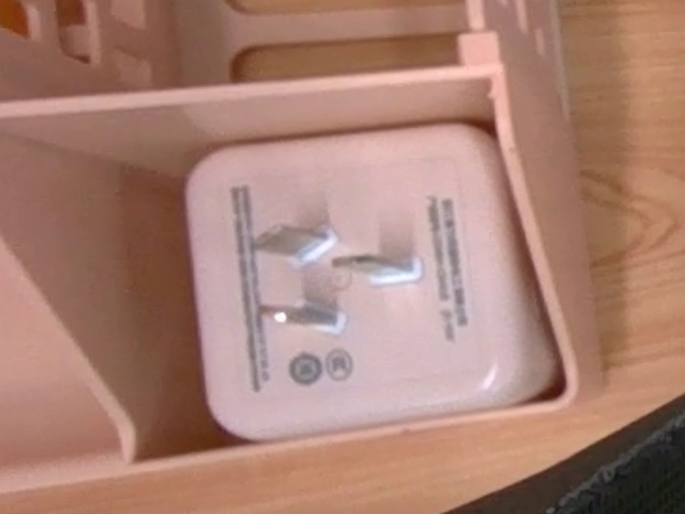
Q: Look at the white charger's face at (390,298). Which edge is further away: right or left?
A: Left.
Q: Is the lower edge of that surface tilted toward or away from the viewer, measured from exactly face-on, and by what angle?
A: 1° toward.
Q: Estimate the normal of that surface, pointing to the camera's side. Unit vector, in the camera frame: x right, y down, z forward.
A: [-0.34, -0.05, -0.94]
